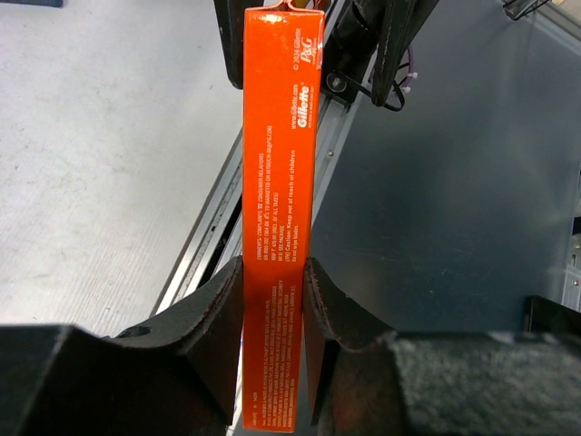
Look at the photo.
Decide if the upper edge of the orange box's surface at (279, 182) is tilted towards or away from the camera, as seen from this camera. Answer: Towards the camera
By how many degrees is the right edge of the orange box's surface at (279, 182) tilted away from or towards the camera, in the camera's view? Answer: 3 deg towards the camera
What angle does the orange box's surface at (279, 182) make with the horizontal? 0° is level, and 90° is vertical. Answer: 35 deg
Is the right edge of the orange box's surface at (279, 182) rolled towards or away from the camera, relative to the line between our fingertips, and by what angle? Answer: 1 deg towards the camera
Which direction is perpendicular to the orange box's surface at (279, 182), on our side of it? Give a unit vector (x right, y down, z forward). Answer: (-0.03, 0.31, -0.95)
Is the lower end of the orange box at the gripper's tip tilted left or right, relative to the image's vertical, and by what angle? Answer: 2 deg left
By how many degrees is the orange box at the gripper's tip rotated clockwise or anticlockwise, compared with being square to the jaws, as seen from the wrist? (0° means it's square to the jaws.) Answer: 3 deg clockwise
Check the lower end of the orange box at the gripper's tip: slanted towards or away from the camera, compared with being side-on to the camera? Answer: Away from the camera
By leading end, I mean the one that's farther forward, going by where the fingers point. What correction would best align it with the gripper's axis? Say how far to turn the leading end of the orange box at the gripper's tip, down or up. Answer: Turn it 58 deg down
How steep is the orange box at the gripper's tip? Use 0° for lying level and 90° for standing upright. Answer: 30 deg
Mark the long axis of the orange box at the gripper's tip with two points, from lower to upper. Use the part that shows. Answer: (267, 431) and (285, 2)
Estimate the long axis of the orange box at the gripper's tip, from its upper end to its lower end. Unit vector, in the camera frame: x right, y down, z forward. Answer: (-0.05, 0.95, 0.31)
